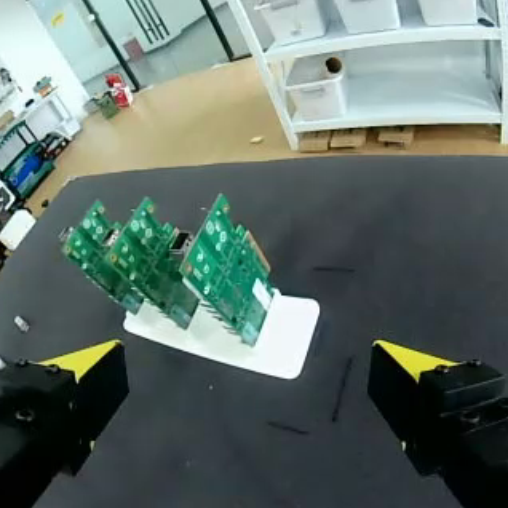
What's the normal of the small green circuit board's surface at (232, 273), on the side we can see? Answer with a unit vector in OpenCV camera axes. (0.86, 0.07, -0.50)
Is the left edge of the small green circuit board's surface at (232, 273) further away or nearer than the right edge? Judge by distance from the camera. nearer
